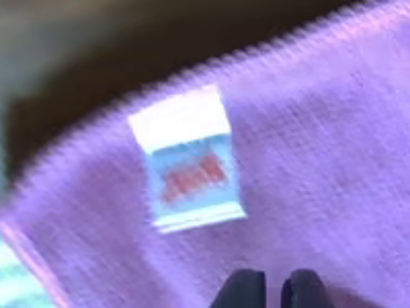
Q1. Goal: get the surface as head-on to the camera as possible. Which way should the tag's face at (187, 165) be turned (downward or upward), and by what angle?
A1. Turn it up by 20 degrees.

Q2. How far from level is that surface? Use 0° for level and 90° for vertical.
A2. 4 degrees.

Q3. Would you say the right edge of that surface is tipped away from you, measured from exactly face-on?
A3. Yes.

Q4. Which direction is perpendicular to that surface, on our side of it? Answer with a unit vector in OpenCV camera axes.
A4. x=0.17, y=0.32, z=-0.93

